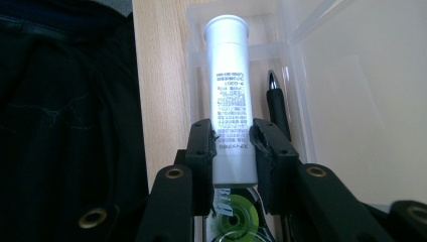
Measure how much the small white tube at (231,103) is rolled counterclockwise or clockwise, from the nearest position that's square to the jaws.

4 deg counterclockwise

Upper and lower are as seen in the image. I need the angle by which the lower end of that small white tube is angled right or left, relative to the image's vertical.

4 deg right

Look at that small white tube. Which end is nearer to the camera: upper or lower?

The lower end

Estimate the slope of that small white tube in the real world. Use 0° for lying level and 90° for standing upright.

1 deg

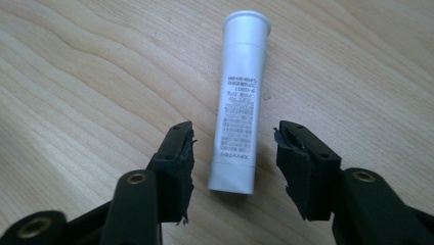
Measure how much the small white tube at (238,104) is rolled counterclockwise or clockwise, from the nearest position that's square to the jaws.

8 deg clockwise

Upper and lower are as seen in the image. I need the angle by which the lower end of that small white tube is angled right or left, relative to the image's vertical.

6 deg left

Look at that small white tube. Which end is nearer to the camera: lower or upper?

The lower end

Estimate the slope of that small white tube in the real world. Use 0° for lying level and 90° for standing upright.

2 deg

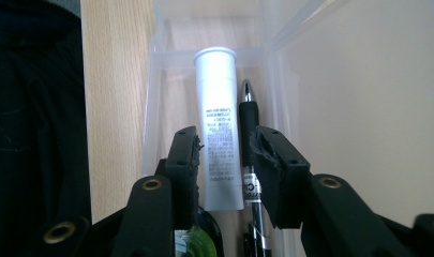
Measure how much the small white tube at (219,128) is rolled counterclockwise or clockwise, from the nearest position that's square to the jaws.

4 deg counterclockwise

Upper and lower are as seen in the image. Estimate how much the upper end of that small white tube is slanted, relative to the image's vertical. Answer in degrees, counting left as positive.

4

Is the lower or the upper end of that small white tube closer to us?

The lower end

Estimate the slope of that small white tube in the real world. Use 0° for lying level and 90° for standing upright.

6 deg

